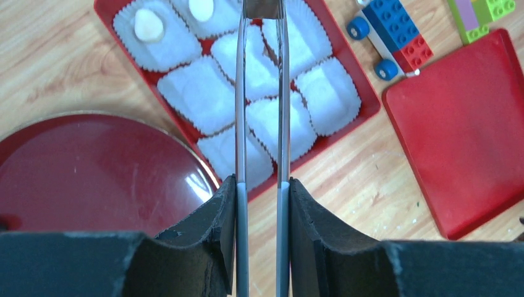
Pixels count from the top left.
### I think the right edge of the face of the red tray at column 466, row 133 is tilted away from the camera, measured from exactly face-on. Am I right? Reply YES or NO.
YES

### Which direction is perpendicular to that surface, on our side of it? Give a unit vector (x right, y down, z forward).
(0.11, 0.10, -0.99)

